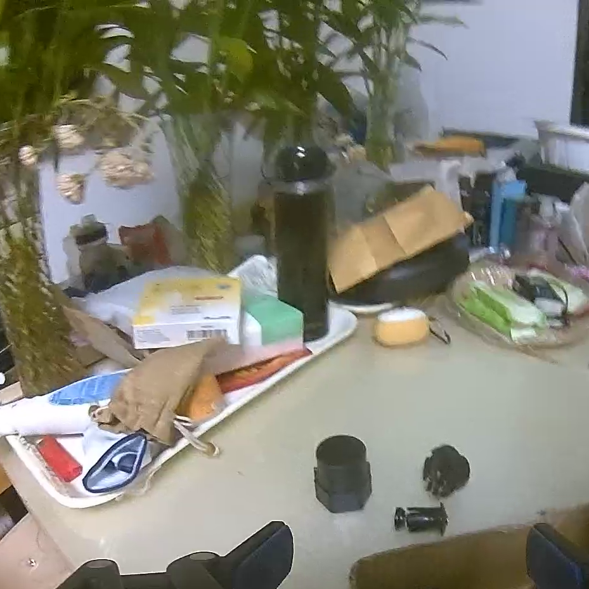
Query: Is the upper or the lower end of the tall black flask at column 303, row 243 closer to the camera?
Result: Upper
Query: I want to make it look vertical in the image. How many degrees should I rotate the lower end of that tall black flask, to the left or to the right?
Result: Turn it 2° left
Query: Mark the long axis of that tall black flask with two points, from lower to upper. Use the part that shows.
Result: column 309, row 341 and column 300, row 145
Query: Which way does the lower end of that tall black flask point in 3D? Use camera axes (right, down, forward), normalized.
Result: (0.08, 0.94, 0.34)
